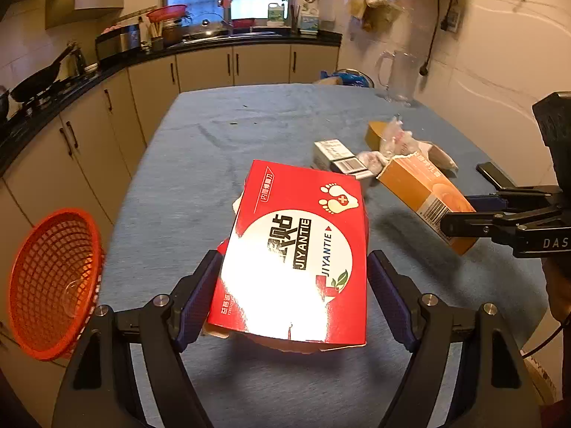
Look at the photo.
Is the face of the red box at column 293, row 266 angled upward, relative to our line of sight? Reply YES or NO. YES
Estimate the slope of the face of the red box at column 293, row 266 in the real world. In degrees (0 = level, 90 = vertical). 7 deg.
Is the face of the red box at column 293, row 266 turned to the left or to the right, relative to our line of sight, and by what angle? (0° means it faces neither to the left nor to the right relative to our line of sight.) 5 deg right.
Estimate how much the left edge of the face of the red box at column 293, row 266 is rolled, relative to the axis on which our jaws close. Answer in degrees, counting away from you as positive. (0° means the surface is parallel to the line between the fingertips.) -4
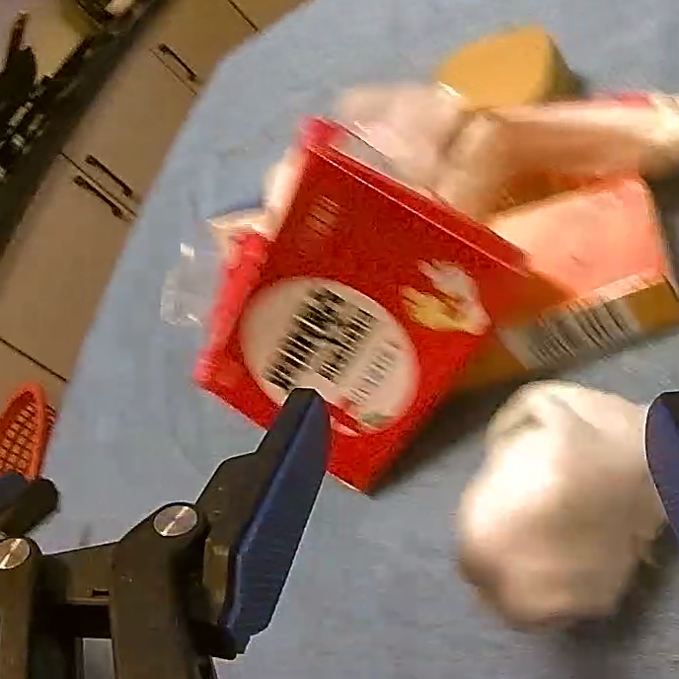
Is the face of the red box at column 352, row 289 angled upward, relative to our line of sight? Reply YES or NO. NO
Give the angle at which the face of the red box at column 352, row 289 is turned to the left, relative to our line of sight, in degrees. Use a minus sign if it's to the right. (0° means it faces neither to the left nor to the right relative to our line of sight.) 16
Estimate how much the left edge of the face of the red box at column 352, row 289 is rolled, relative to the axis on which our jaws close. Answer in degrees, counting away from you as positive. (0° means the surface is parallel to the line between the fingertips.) 3
